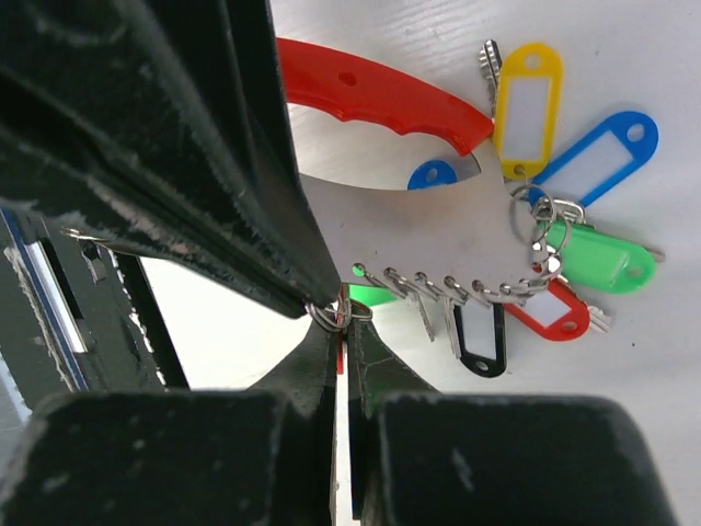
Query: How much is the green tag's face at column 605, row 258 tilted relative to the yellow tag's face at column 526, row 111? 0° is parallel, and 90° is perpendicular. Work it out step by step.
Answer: Normal (right, down, forward): (-0.26, 0.25, -0.93)
Other normal: (-0.27, 0.28, -0.92)
Result: 2°
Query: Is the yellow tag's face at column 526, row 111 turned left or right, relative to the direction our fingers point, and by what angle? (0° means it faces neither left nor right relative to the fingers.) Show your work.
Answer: Normal (right, down, forward): (-0.27, 0.28, -0.92)
Fingers: (0.00, -0.77, 0.63)
Result: 19° left
